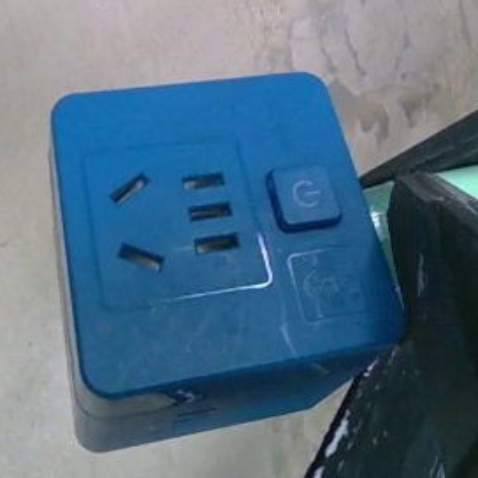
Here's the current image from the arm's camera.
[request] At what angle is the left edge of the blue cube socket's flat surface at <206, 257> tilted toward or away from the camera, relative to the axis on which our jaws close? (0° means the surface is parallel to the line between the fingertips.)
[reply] 10 deg toward.
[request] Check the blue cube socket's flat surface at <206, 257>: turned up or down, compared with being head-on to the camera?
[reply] Up.
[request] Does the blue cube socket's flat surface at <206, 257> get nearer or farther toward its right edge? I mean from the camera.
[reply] Farther.
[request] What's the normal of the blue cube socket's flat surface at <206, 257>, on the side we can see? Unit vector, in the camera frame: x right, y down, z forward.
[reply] (0.22, -0.35, -0.91)
